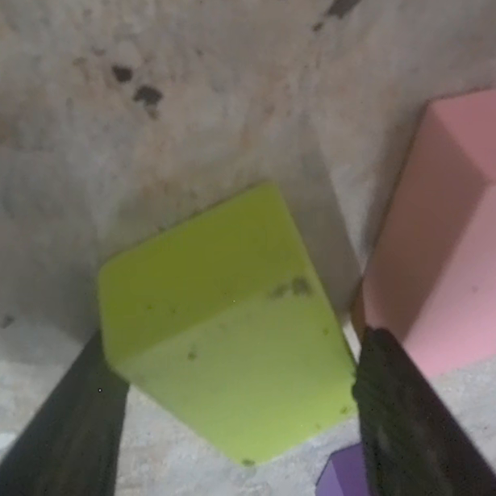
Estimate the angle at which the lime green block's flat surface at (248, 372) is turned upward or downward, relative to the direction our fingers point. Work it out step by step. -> Normal (right, down, forward): (0.28, 0.80, -0.53)
Fingers: (-0.03, -0.72, 0.69)
Result: 10 degrees down
